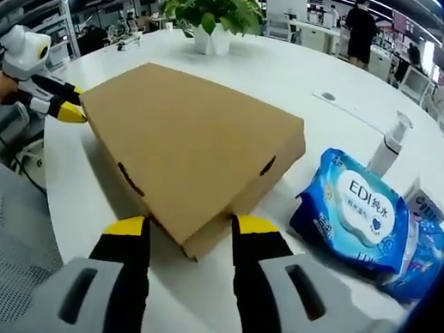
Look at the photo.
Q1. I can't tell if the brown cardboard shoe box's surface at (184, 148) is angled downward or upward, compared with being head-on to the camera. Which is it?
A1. upward

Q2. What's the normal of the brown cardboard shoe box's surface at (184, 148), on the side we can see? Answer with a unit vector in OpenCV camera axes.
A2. (0.01, -0.63, -0.78)

